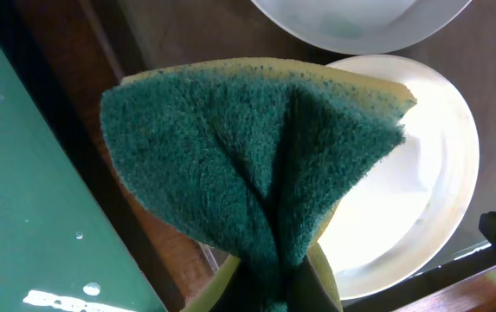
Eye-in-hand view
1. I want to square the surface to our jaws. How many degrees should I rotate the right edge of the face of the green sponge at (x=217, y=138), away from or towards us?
Turn it away from us by 1 degree.
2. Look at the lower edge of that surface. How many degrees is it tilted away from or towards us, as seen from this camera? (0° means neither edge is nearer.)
Away from us by 12 degrees.
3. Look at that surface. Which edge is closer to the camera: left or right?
The right edge.
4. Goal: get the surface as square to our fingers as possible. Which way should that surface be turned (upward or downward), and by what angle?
Turn it downward by 11 degrees.
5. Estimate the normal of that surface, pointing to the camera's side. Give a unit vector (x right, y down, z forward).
x=-0.11, y=0.26, z=-0.96
